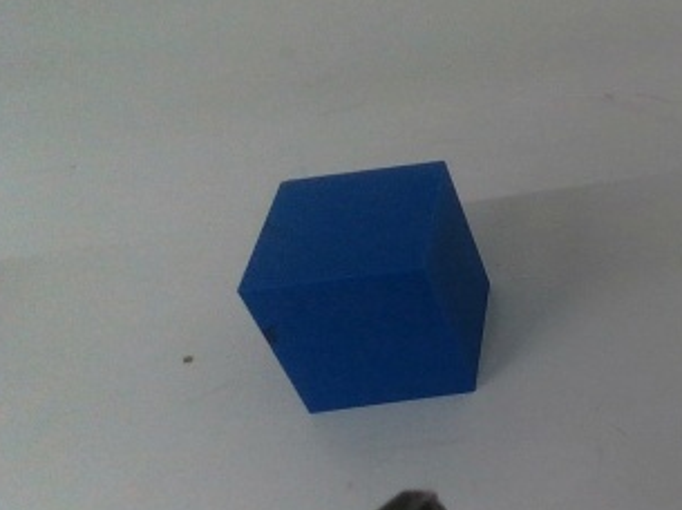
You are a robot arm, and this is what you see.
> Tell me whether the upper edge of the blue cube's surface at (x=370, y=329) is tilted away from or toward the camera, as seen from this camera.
Toward.
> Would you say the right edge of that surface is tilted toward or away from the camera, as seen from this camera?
Toward.
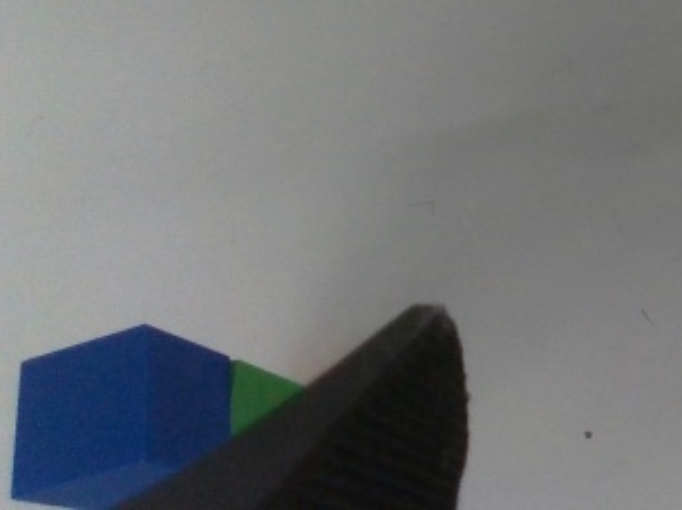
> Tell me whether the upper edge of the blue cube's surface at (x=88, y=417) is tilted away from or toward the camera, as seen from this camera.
Away.
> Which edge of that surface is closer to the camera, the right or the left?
Right.
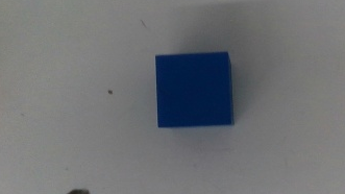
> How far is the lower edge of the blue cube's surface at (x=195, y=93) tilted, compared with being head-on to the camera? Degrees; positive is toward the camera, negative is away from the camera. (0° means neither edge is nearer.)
4
